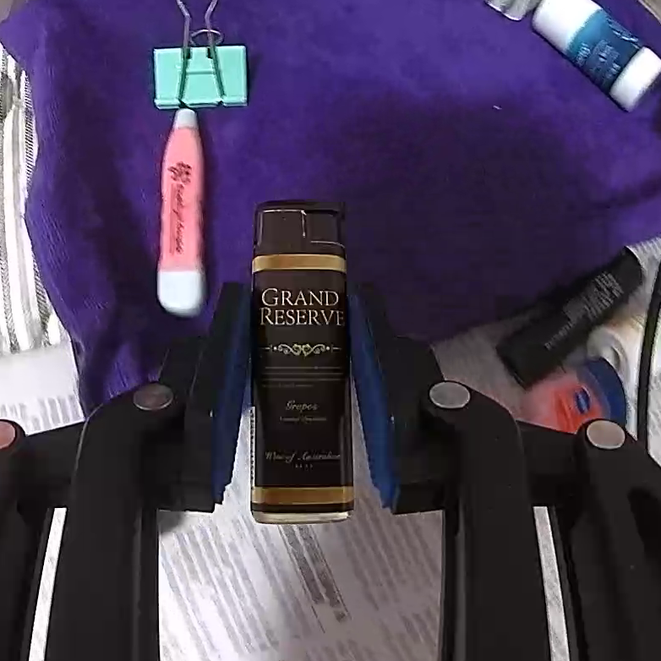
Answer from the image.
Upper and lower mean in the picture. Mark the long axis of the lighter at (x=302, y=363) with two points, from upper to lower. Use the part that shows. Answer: (x=300, y=202) and (x=304, y=523)
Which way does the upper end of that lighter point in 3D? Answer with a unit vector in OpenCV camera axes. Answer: [-0.03, -0.99, 0.11]
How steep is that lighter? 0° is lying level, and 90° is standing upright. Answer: 8 deg
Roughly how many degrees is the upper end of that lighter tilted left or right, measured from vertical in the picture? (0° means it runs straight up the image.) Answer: Left by 1 deg
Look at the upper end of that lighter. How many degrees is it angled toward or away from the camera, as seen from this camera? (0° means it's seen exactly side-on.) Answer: Away by 3 deg
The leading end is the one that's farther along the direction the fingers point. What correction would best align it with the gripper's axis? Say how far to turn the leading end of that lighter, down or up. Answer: Turn it down by 50 deg
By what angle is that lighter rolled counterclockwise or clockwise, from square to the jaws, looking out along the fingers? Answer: Counterclockwise by 1 deg
